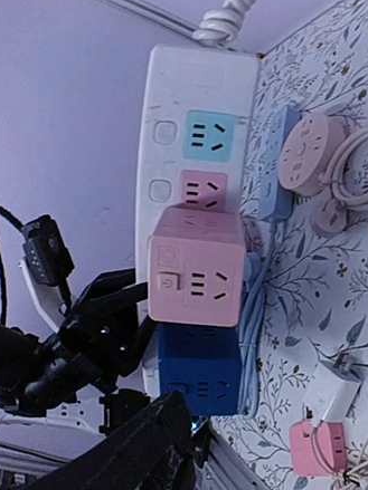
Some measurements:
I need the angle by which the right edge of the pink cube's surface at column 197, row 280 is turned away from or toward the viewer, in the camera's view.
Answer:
4° toward the viewer.
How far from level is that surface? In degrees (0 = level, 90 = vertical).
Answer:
76°.
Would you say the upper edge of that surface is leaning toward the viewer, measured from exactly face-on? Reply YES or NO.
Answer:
YES
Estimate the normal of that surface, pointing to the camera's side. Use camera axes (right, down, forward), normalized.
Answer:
[-0.10, 0.36, -0.93]
